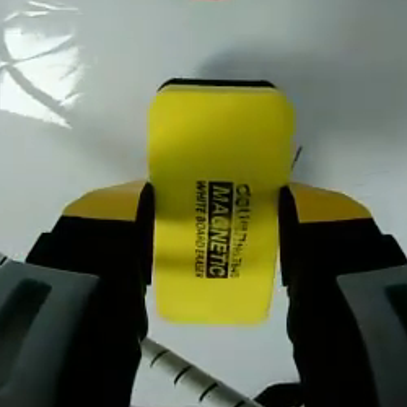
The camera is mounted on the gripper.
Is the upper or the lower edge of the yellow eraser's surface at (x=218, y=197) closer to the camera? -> Upper
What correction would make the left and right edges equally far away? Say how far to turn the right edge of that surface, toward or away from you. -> Turn it toward me by 2°
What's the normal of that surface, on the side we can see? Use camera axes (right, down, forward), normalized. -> (-0.01, 0.46, -0.89)
